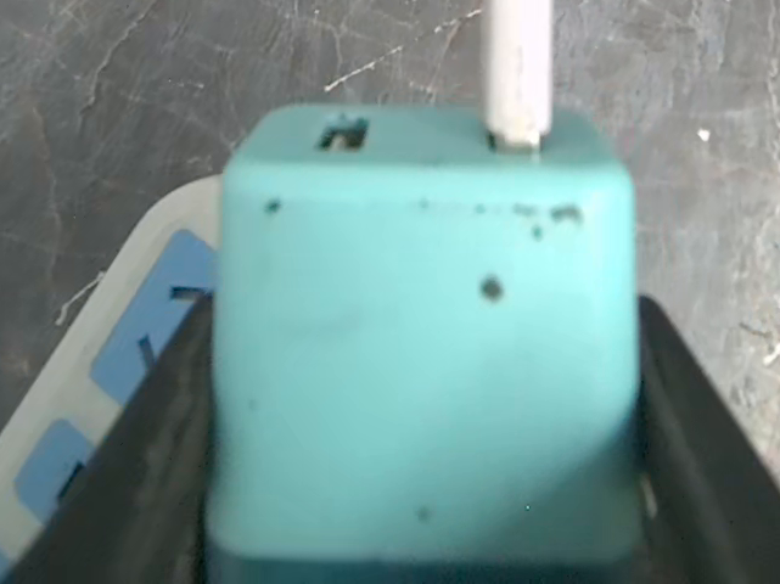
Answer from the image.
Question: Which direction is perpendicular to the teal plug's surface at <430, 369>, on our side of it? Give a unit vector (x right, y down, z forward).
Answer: [-0.05, 0.36, -0.93]

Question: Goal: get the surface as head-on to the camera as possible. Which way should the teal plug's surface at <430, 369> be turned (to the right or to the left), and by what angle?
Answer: 0 degrees

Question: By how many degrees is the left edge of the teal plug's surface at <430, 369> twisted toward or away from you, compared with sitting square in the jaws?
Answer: Away from me by 1 degree

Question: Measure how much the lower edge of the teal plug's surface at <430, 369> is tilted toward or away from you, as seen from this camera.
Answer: Away from me by 25 degrees

